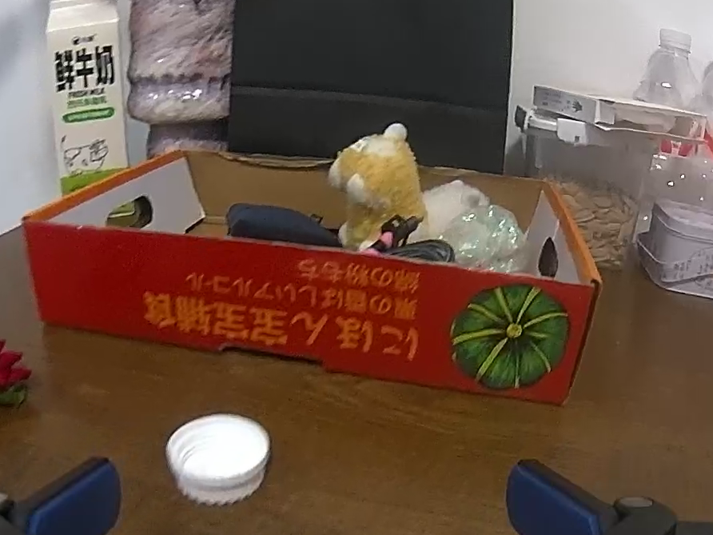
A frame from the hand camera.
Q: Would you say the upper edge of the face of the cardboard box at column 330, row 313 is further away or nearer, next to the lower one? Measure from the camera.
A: nearer
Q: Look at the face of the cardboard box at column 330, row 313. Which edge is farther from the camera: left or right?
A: the left edge
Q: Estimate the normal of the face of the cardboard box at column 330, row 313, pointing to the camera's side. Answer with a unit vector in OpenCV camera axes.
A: x=-0.19, y=0.40, z=-0.89
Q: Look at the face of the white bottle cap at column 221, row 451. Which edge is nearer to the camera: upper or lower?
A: the lower edge
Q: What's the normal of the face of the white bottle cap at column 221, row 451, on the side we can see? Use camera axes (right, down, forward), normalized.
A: x=0.02, y=-0.91, z=-0.41
